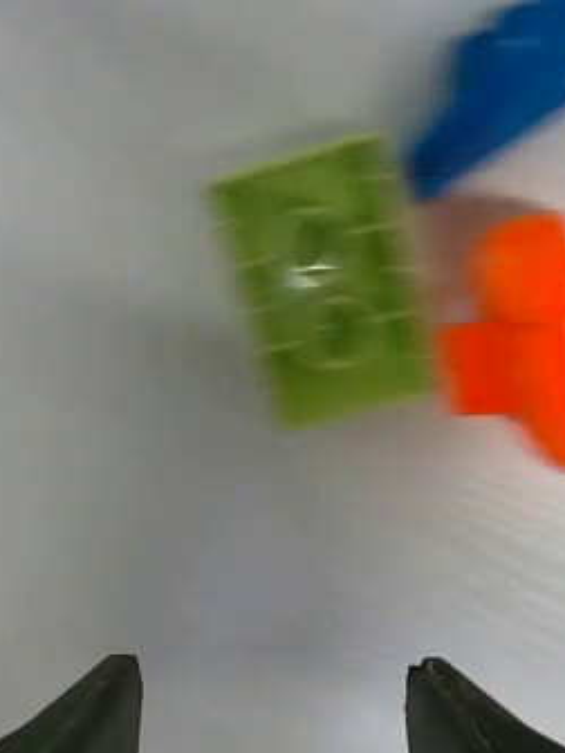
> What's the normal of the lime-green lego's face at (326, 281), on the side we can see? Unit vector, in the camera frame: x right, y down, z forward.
(-0.06, 0.09, -0.99)
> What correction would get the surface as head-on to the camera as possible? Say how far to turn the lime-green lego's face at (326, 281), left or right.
0°.
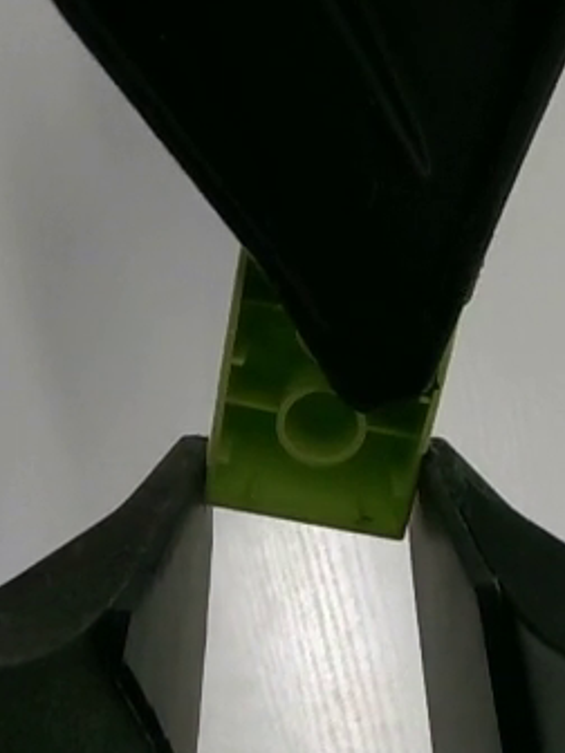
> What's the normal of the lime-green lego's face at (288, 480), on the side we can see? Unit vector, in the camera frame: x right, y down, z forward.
(0.07, 0.40, -0.92)
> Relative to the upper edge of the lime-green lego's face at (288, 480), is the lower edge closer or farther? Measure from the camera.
Farther.
